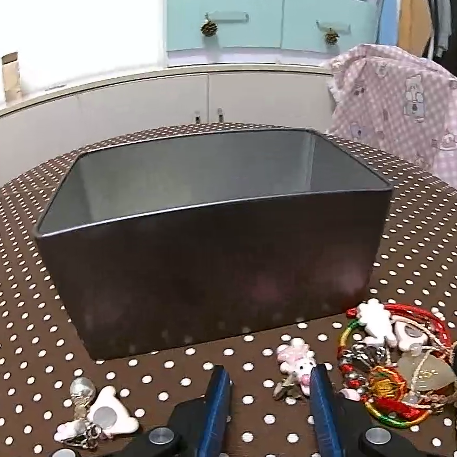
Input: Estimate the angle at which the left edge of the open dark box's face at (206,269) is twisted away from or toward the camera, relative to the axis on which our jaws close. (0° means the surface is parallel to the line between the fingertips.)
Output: 17 deg toward the camera
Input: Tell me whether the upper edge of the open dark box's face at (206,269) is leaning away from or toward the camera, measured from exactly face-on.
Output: Toward the camera
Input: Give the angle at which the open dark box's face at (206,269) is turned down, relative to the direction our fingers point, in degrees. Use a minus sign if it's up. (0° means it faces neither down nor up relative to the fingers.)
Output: 28
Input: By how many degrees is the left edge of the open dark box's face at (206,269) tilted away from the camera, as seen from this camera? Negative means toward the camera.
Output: -12
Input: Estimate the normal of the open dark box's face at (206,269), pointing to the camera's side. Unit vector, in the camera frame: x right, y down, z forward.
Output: (0.21, 0.51, -0.84)
